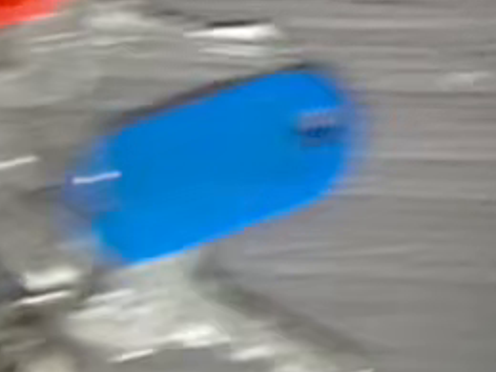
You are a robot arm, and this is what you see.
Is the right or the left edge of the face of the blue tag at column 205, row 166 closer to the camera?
Right
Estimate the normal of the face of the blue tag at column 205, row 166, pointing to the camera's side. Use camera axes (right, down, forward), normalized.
x=-0.30, y=0.08, z=-0.95
